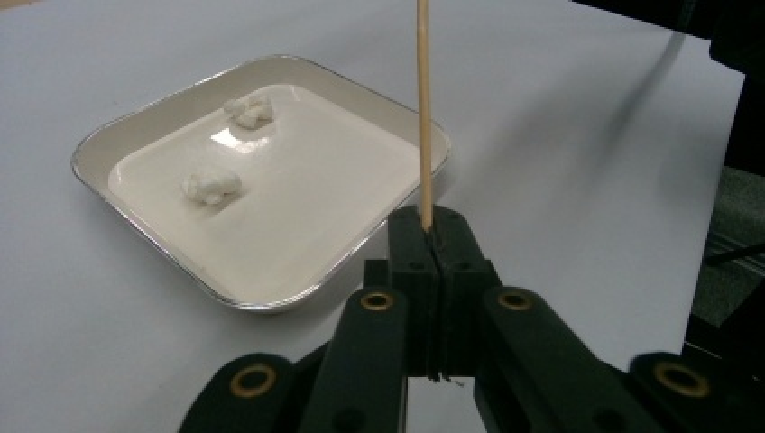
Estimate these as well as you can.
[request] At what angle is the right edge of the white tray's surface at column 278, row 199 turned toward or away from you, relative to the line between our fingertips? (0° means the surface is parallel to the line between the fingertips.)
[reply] 5° away from me.
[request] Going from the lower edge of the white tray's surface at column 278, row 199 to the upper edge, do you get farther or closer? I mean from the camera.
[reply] Farther.
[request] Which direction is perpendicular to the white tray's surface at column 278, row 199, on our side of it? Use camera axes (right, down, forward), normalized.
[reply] [0.08, -0.64, -0.76]
